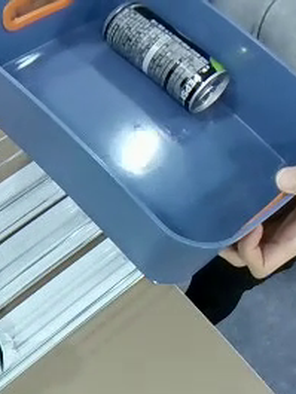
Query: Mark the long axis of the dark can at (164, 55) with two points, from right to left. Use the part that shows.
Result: (219, 97) and (107, 17)
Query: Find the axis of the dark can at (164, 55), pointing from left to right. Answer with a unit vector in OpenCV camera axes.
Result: (0.71, 0.65, -0.28)
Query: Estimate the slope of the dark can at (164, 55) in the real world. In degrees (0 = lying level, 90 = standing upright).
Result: 2°.
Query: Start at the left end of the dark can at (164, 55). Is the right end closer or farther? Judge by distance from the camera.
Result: Closer.
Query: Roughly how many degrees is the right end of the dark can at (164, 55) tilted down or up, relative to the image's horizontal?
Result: 36° down.
